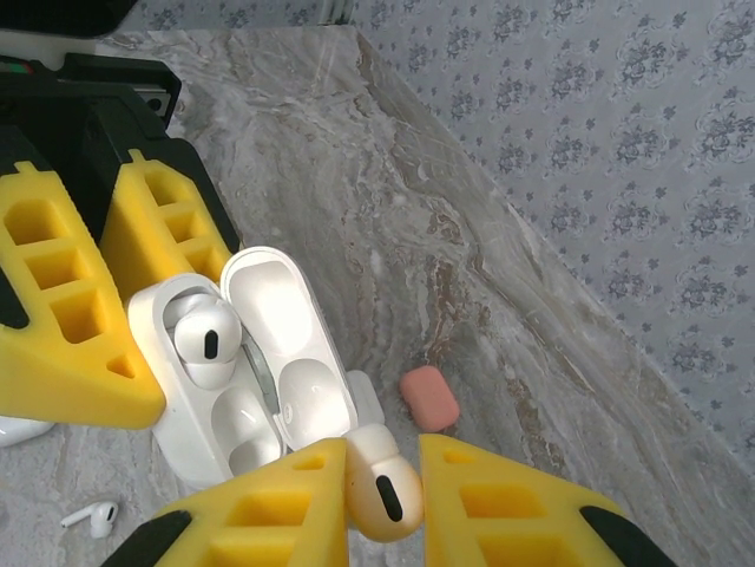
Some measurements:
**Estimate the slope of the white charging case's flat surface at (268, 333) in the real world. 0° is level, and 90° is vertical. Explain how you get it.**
Normal (right, down, forward): x=0.36, y=-0.14, z=-0.92
Up: x=0.32, y=-0.54, z=-0.78
Result: 24 degrees

